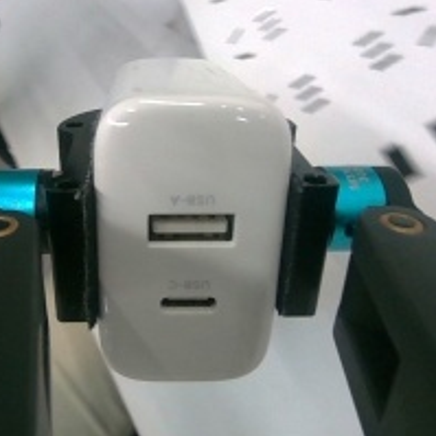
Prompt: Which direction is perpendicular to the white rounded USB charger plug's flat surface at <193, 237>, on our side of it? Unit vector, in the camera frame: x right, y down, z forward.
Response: [0.13, 0.40, -0.91]

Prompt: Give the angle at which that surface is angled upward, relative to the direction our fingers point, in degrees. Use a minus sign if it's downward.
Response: -1

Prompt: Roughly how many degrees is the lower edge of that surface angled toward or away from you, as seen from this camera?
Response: 26° away from me

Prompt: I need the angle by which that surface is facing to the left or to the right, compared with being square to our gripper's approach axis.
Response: 2° to the left

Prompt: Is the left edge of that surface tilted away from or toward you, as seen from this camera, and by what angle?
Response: 5° toward me

